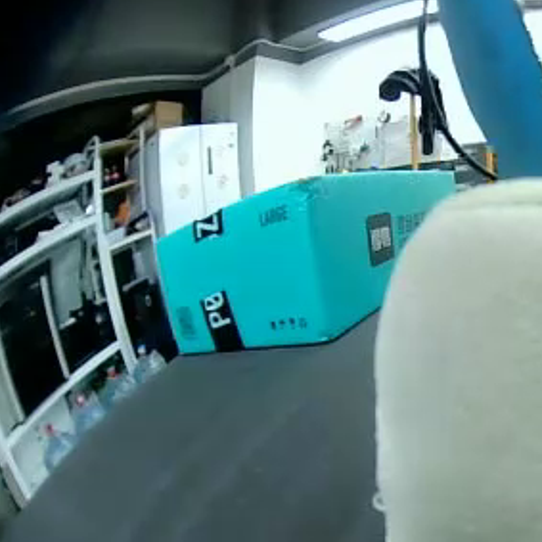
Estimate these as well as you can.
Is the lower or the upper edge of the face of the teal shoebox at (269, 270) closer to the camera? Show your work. Normal (right, down, forward): x=-0.65, y=0.26, z=-0.72
Result: The upper edge
